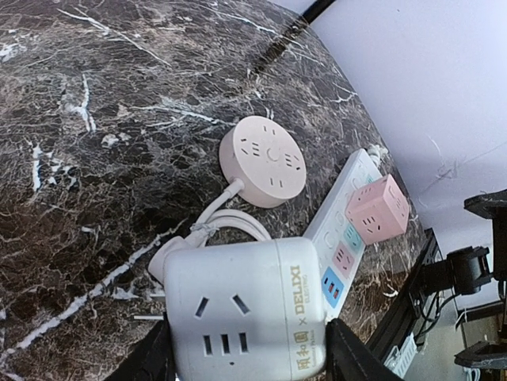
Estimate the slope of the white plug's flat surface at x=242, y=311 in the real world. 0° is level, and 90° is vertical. 37°
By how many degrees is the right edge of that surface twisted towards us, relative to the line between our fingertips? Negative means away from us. 0
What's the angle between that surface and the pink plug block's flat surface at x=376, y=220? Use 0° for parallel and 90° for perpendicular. 60°
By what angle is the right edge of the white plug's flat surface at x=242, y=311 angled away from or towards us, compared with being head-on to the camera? 2° towards us
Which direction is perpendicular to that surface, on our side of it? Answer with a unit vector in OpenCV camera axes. x=0.00, y=-0.27, z=-0.96
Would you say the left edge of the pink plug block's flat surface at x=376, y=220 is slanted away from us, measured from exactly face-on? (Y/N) Y
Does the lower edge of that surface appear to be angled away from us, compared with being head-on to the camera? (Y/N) Y
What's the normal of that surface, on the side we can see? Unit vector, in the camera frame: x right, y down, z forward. x=-0.53, y=0.52, z=-0.67
